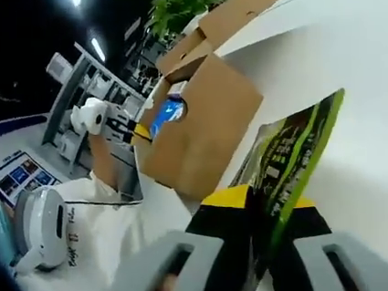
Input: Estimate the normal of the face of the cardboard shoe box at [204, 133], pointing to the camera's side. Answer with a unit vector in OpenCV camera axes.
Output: [0.33, 0.23, -0.92]
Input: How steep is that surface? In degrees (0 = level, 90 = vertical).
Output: 90 degrees
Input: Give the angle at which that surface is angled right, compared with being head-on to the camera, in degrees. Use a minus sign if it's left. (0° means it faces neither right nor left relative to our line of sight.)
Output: 23
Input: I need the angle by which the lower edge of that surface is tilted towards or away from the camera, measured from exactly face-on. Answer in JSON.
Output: {"direction": "away", "degrees": 11}
